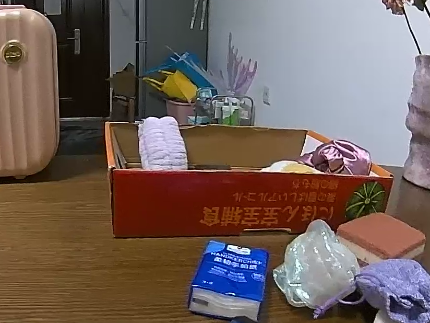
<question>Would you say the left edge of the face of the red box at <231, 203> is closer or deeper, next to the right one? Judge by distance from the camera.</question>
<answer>closer</answer>
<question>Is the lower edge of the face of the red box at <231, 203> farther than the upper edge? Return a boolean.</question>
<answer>true</answer>
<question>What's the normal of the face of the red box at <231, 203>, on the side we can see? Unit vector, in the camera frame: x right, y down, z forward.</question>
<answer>x=0.27, y=0.33, z=-0.90</answer>
